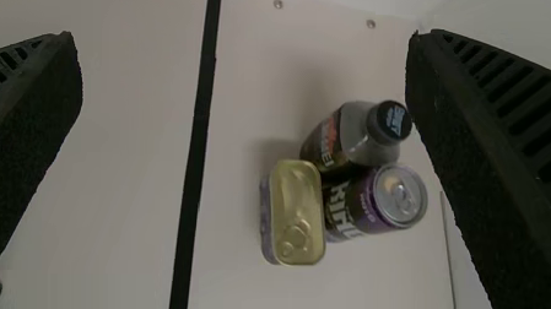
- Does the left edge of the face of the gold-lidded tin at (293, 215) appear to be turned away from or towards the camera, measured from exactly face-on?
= towards the camera
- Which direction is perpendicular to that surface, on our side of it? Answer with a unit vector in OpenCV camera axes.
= (0.25, -0.21, -0.95)
